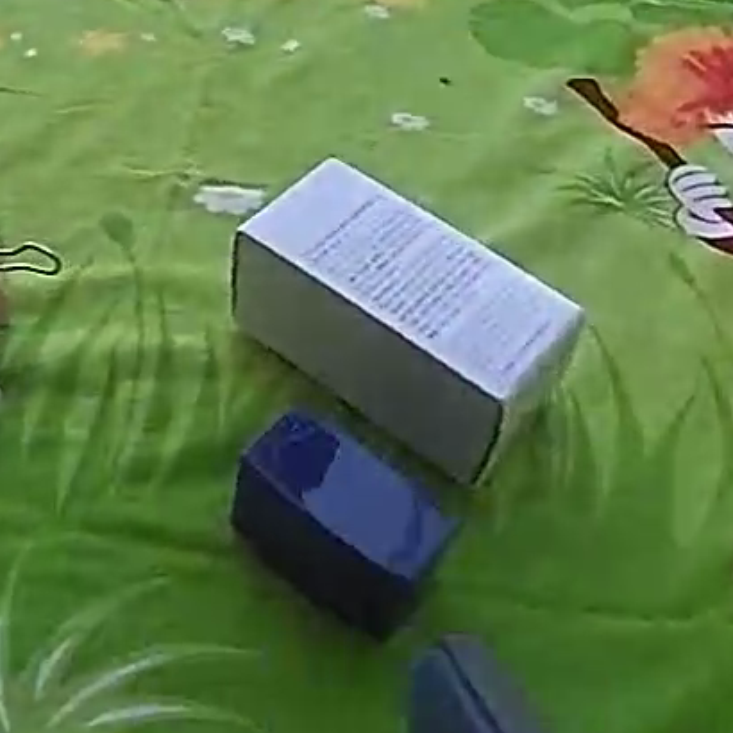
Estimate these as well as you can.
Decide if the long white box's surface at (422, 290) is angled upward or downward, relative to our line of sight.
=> Up
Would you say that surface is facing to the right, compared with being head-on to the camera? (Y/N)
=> Y
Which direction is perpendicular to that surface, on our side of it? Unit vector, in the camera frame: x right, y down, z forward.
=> x=0.13, y=-0.63, z=-0.77
